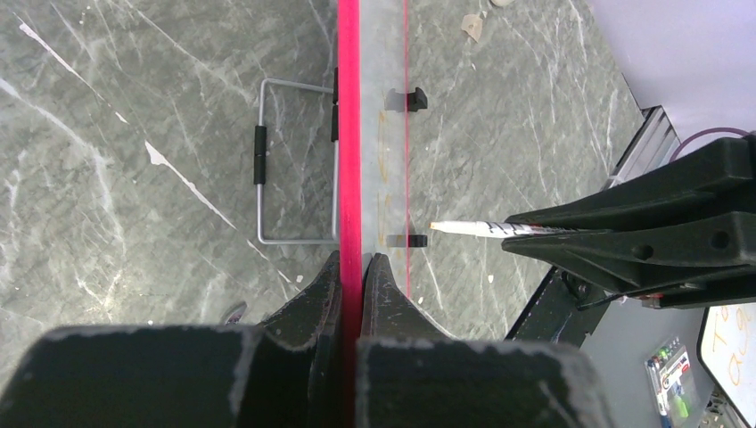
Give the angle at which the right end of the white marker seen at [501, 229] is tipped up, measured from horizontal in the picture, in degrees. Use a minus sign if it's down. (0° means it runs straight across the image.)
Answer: -2
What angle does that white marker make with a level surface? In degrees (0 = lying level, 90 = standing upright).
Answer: 42 degrees
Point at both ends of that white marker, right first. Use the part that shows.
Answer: [579, 232] and [430, 227]
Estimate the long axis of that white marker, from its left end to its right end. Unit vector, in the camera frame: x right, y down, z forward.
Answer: [0.97, 0.02, -0.25]
